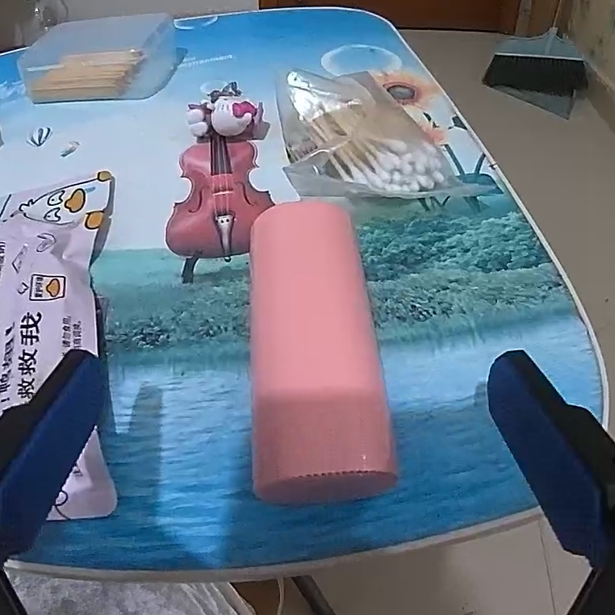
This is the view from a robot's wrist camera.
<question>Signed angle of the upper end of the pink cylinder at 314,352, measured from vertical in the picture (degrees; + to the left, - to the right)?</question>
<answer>5</answer>
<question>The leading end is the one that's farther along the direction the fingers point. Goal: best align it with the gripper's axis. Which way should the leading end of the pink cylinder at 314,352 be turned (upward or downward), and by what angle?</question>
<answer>turn it 29° downward</answer>
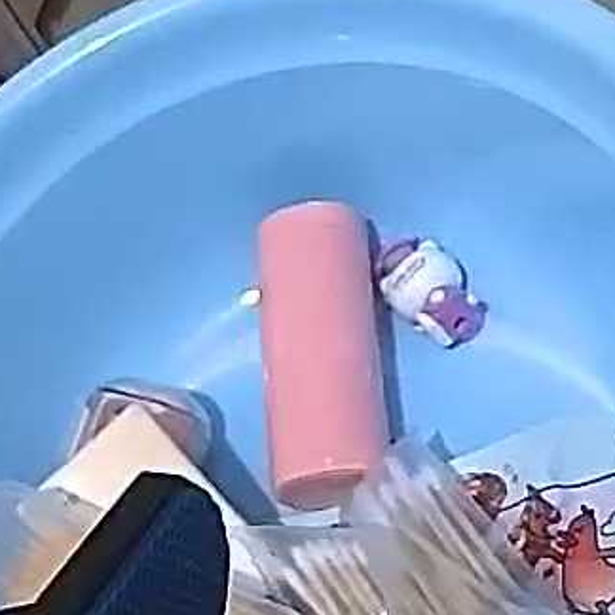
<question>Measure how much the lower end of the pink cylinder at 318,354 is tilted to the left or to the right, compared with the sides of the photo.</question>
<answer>5° to the right</answer>
